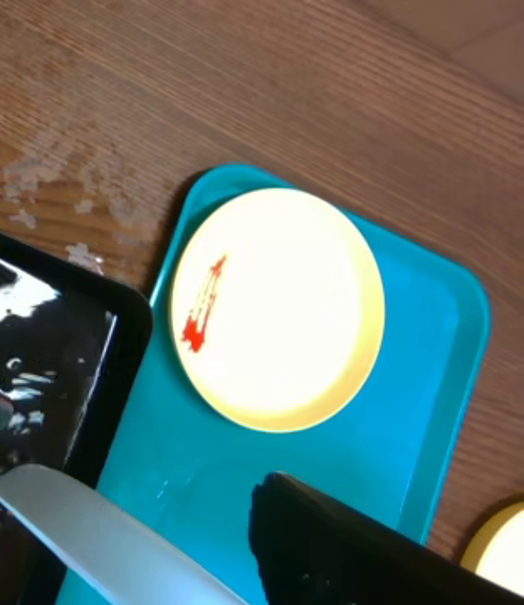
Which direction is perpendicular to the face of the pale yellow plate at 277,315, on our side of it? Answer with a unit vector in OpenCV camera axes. x=0.61, y=0.00, z=-0.80
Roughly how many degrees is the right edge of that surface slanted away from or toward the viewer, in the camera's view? away from the viewer by 39 degrees
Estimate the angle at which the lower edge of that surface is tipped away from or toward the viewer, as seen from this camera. away from the viewer by 2 degrees
